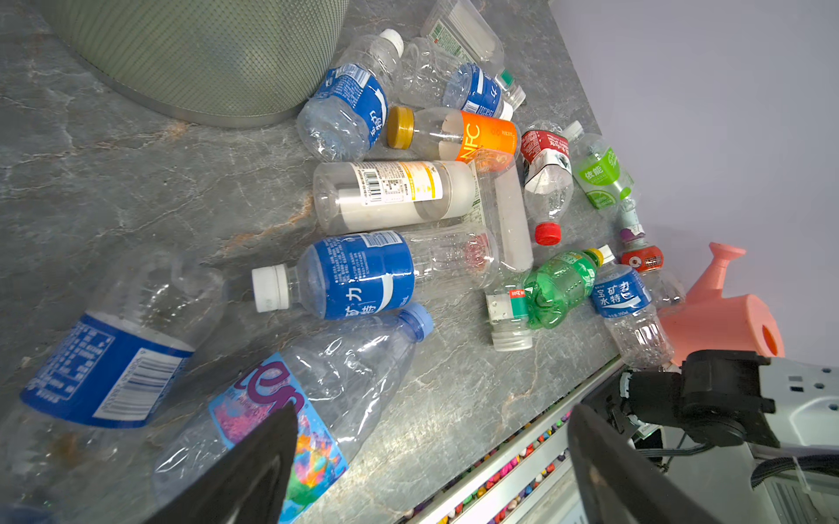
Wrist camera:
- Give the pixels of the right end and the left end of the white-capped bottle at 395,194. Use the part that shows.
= 474,188 and 314,201
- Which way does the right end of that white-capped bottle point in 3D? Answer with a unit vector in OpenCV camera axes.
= x=0.85, y=-0.18, z=0.49
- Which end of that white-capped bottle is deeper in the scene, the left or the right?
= The right end
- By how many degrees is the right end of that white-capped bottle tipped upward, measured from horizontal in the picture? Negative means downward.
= 5
